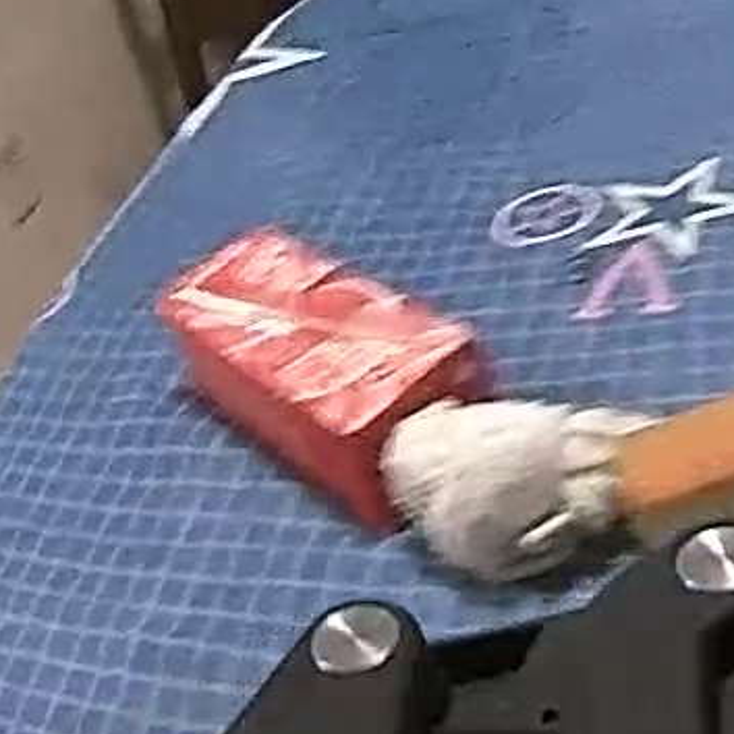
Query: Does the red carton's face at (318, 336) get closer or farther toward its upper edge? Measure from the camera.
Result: farther
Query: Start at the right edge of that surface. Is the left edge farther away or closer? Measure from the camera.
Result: farther away
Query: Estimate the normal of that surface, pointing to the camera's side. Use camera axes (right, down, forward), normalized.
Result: [-0.34, -0.77, -0.54]
